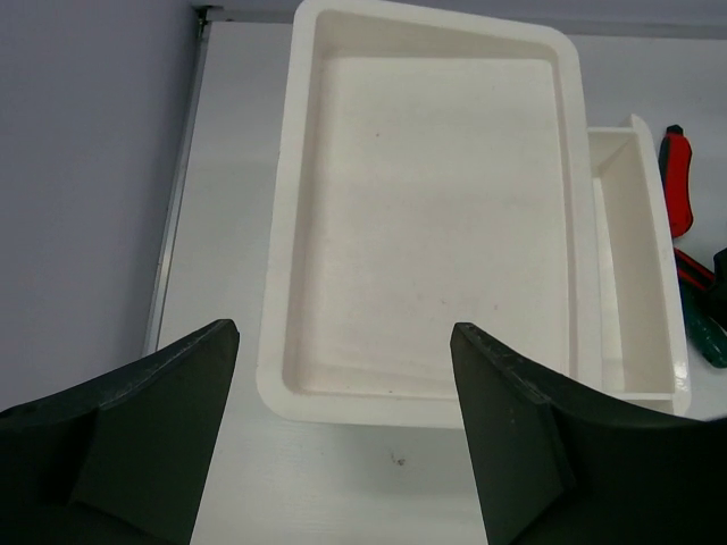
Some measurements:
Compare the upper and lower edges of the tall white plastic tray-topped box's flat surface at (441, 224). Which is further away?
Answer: The upper edge.
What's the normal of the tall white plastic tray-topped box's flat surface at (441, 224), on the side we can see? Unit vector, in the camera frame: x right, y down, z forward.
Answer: (-0.01, -0.26, -0.97)
